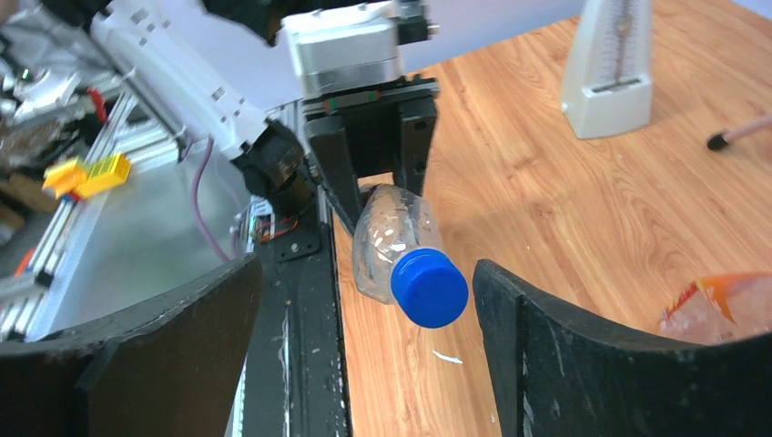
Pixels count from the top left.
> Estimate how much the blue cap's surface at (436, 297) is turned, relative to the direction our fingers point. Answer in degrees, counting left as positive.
-13
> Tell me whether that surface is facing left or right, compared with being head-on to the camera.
Right
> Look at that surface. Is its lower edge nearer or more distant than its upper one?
More distant
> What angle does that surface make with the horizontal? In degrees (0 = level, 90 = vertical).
57 deg
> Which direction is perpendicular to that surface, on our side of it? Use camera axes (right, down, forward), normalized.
[0.17, 0.22, -0.96]
